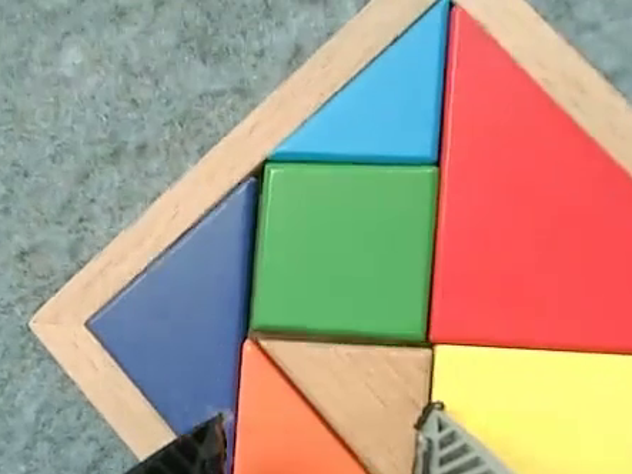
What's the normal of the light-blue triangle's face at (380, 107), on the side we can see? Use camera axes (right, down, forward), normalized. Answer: (-0.10, -0.20, -0.98)
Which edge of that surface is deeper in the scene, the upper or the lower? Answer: the upper edge
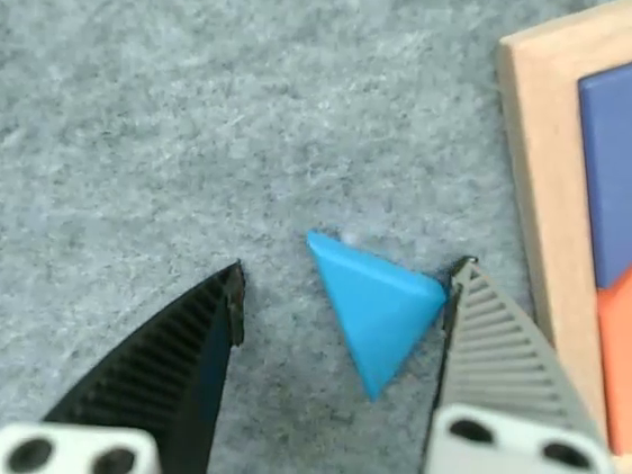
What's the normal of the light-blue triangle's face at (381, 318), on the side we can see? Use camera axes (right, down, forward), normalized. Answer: (-0.01, 0.41, -0.91)
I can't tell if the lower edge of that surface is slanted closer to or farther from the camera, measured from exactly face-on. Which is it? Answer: farther
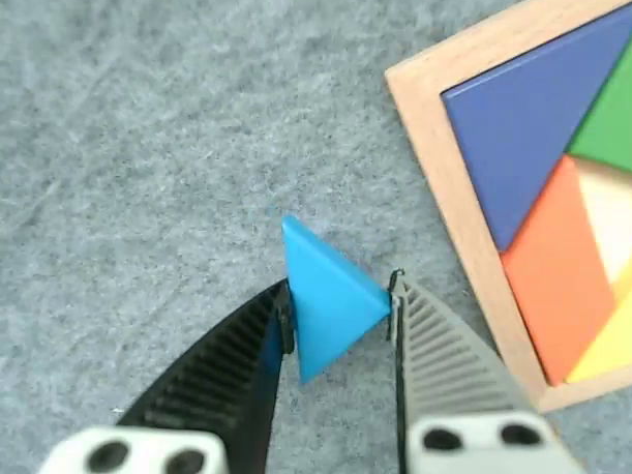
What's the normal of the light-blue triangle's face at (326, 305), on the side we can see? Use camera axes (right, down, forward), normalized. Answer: (-0.34, 0.26, -0.91)
